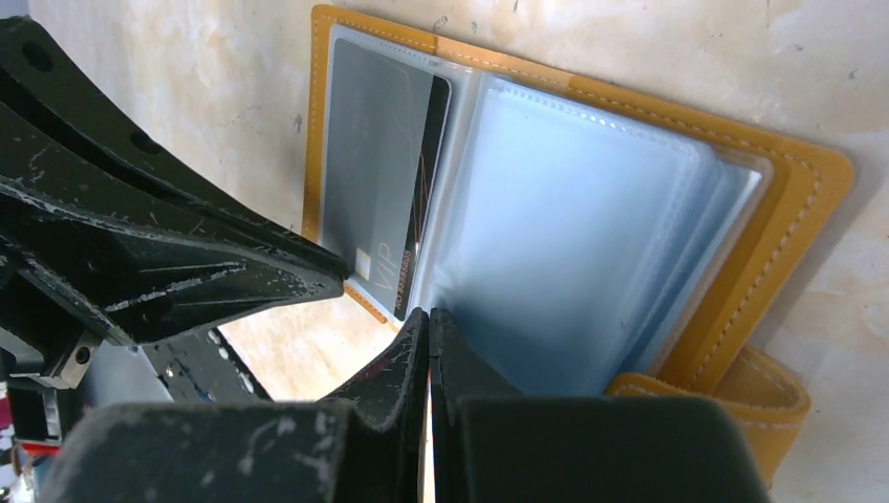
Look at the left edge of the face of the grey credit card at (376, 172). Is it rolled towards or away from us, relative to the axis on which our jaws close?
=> away
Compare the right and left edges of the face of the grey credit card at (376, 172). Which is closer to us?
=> right
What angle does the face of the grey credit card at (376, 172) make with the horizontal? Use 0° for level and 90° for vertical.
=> 3°
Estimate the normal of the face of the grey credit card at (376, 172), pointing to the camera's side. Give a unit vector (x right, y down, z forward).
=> [-0.69, 0.20, -0.70]
